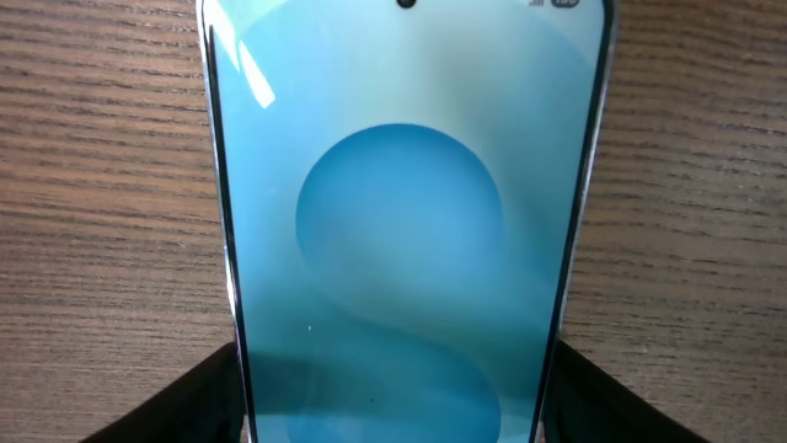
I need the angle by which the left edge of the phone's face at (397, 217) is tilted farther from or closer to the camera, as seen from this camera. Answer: 3° closer.
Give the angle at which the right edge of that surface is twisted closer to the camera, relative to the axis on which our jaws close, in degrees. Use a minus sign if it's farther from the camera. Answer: -3
